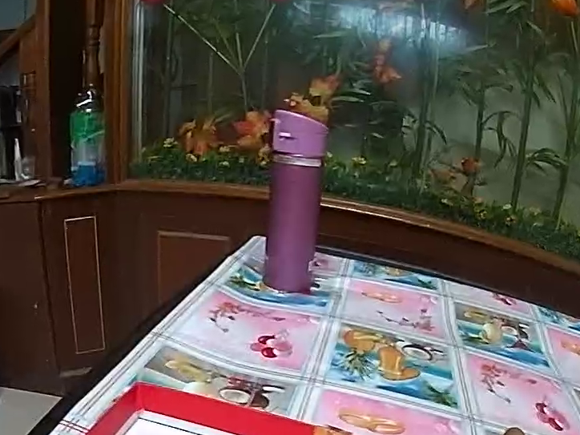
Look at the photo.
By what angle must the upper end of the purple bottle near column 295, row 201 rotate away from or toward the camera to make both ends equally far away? turn it away from the camera by 11°
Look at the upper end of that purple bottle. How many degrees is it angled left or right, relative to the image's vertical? right by 6°
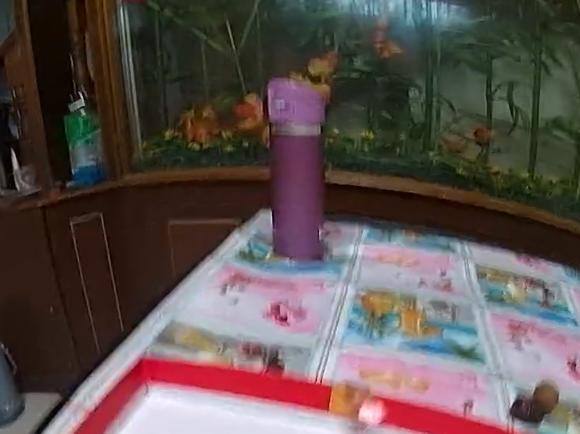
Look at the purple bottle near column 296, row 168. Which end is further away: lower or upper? lower
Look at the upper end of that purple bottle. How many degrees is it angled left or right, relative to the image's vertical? left by 1°
